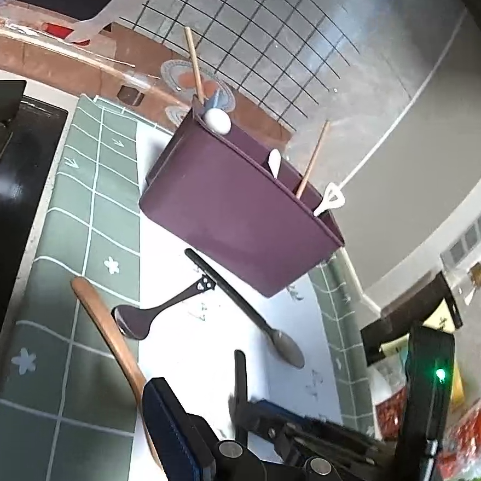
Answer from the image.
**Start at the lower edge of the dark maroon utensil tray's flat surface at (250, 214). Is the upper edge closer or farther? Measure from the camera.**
closer

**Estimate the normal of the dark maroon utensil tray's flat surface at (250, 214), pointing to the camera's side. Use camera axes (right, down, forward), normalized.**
(0.05, 0.64, -0.77)

